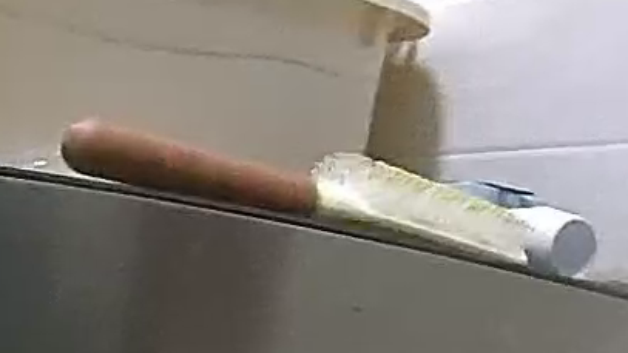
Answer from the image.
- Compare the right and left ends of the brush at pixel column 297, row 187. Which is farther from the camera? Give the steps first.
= Ends: left column 60, row 149; right column 532, row 234
Axis, right to left (right, down, forward): (-0.82, -0.15, -0.55)
Result: The right end
